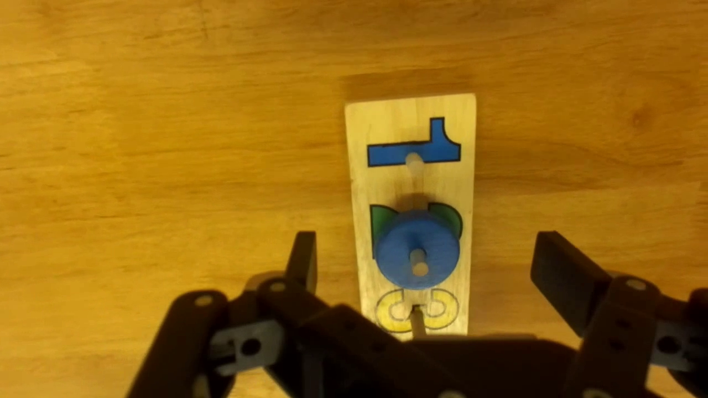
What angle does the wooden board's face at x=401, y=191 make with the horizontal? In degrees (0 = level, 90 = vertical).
1°
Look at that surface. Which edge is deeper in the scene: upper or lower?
Lower
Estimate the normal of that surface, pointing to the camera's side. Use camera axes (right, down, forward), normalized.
[-0.04, 0.37, -0.93]
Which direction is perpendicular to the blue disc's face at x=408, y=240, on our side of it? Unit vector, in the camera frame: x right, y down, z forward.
[-0.05, 0.39, -0.92]
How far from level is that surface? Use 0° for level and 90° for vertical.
1°
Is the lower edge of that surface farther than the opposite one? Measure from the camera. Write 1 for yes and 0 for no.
1
